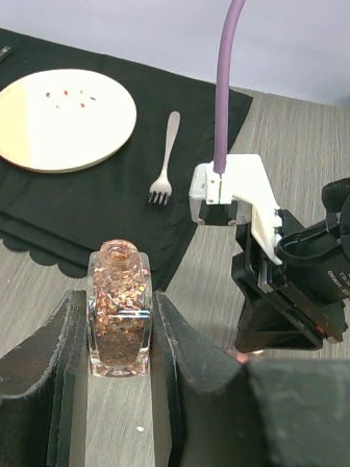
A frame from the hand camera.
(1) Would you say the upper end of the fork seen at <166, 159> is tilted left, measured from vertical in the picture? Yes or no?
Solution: No.
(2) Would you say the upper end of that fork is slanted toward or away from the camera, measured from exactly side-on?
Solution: Away from the camera.
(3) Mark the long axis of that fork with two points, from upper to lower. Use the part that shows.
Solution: <175, 111> and <158, 204>
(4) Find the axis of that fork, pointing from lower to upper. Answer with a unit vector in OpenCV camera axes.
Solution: x=0.12, y=-0.79, z=0.60
